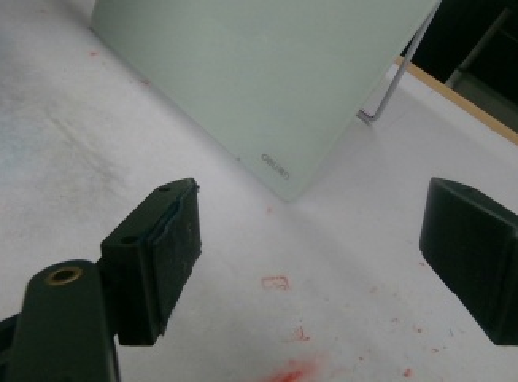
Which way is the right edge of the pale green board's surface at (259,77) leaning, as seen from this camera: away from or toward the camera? Toward.
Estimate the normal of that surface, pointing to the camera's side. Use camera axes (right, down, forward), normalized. x=-0.51, y=0.19, z=-0.84
